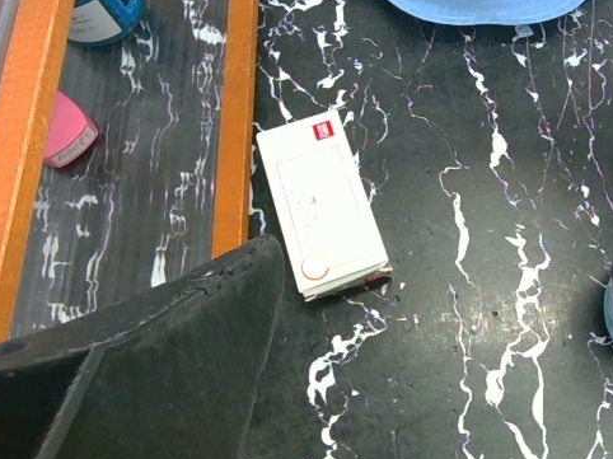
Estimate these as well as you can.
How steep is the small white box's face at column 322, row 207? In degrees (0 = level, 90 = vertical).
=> 1 degree.
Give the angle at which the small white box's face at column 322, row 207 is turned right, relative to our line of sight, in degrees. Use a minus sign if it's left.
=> -11
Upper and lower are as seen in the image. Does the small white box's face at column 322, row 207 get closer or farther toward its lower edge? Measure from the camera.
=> Closer.
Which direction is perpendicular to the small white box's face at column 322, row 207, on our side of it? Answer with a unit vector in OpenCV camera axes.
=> (-0.21, -0.31, -0.93)
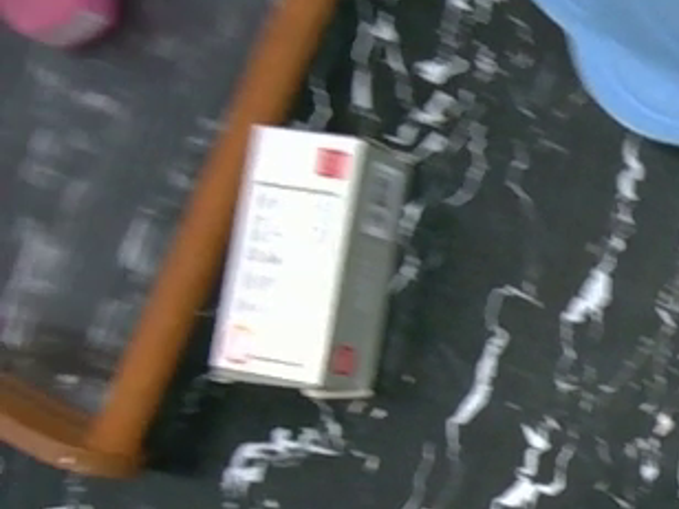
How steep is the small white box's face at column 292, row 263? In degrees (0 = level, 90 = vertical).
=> 0 degrees.
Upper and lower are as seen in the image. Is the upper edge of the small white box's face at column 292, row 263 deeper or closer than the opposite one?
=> Deeper.
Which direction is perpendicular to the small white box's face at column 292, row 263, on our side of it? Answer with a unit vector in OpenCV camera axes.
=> (-0.64, -0.20, -0.74)
